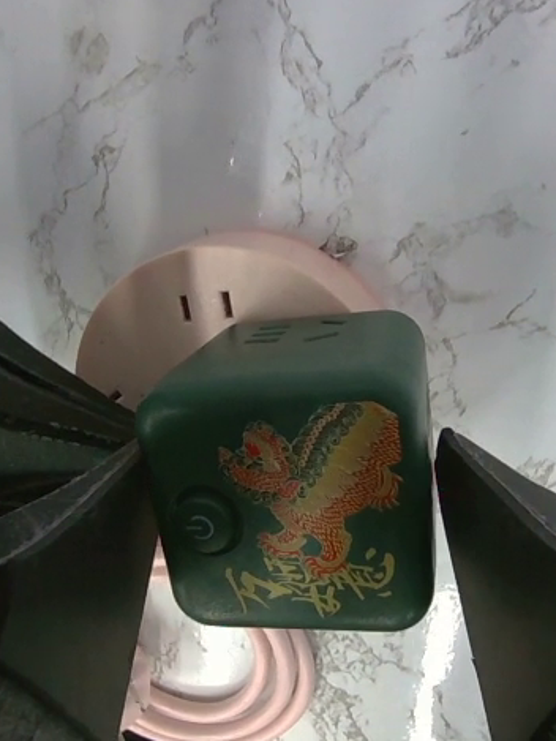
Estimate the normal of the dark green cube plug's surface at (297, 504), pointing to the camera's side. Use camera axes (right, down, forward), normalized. x=-0.21, y=0.33, z=-0.92
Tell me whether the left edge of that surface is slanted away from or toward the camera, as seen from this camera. away
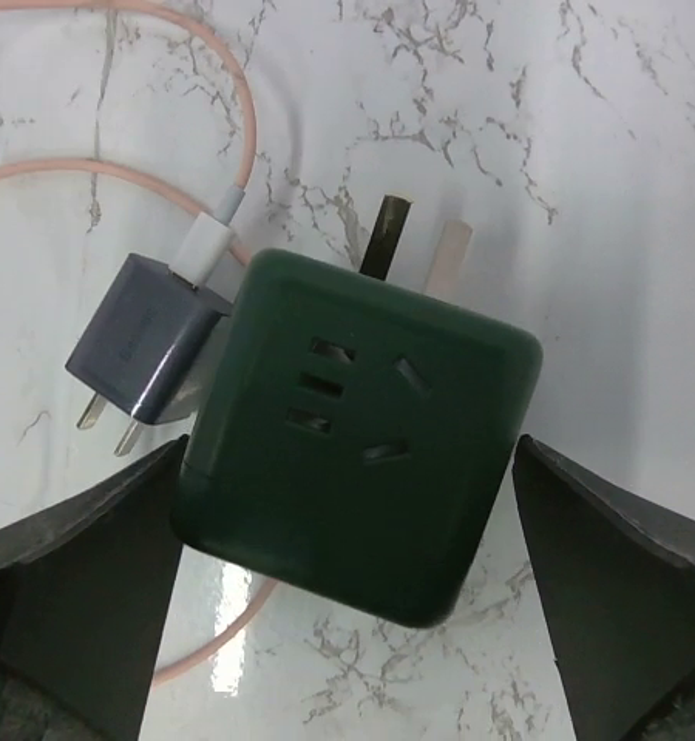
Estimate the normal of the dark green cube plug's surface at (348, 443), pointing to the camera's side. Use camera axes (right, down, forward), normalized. x=-0.10, y=0.05, z=-0.99
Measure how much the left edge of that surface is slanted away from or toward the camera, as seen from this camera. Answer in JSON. {"direction": "away", "degrees": 6}
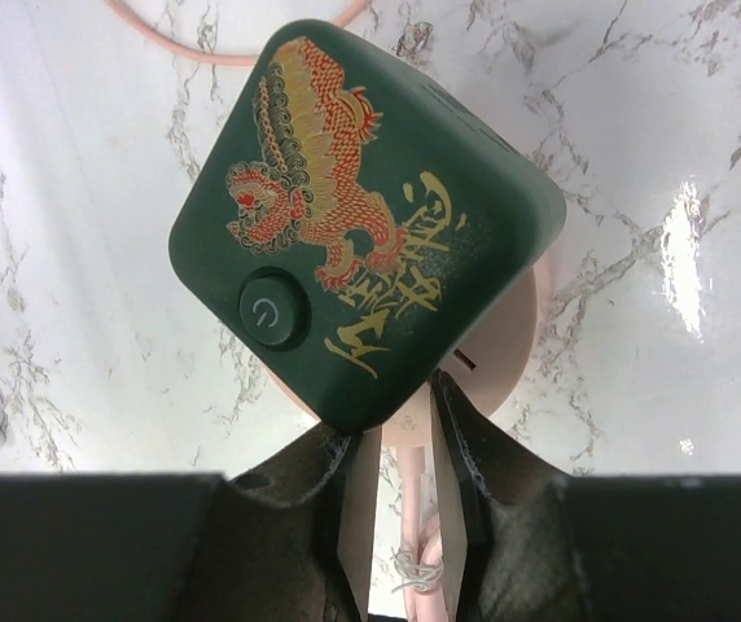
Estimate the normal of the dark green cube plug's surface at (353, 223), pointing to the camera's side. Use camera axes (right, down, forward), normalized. x=-0.41, y=0.24, z=-0.88
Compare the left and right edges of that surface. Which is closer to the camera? right
